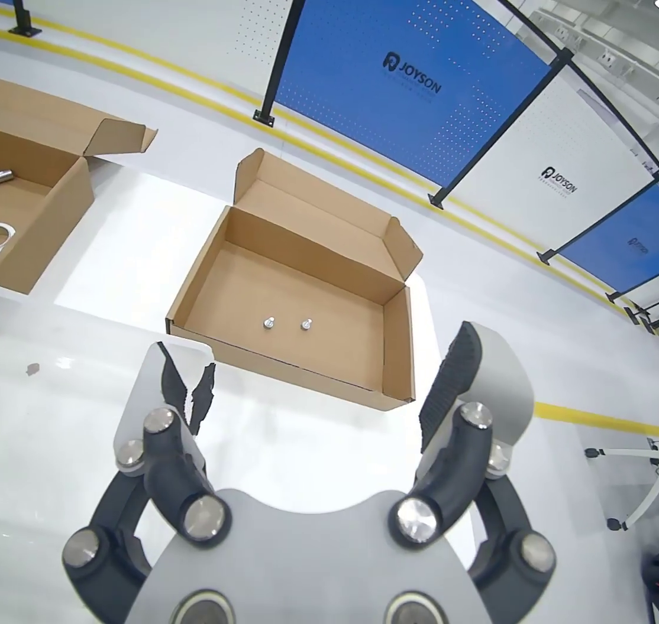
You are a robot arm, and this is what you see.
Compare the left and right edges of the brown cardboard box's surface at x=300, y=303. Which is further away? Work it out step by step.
Normal (right, down, forward): x=0.42, y=-0.45, z=-0.79
Result: Right.

